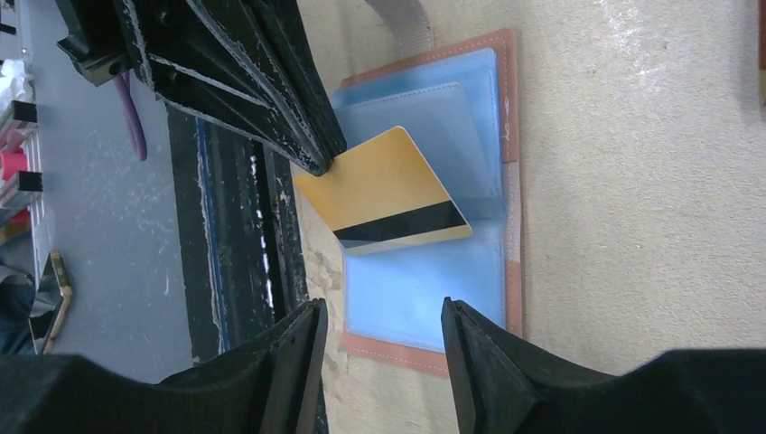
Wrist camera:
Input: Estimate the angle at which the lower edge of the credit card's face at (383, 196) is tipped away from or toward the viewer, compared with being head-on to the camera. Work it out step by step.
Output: Normal (right, down, forward): (-0.48, 0.47, -0.74)
Result: 30 deg away
